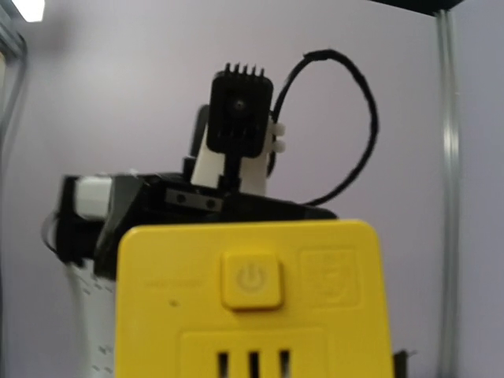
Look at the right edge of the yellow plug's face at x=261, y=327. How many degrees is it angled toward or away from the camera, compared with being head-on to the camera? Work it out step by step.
Normal (right, down, forward): (0.03, -0.39, -0.92)
Result: away by 3 degrees
